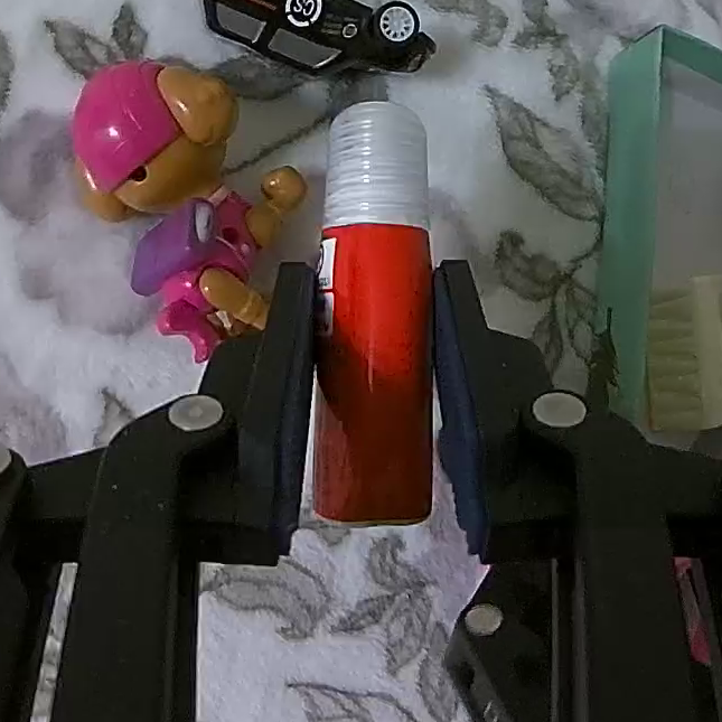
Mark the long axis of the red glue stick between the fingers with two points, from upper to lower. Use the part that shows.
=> <379, 102> and <370, 524>
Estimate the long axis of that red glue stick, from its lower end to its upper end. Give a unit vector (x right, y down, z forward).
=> [0.03, -1.00, 0.04]
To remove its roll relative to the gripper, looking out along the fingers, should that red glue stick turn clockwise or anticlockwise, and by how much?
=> turn it anticlockwise by 2 deg
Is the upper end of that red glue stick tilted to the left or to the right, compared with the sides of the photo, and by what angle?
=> right by 1 deg
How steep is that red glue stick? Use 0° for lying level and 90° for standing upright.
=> 1 deg
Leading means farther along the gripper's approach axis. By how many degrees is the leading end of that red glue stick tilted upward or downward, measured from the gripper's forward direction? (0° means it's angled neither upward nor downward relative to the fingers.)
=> up by 51 deg
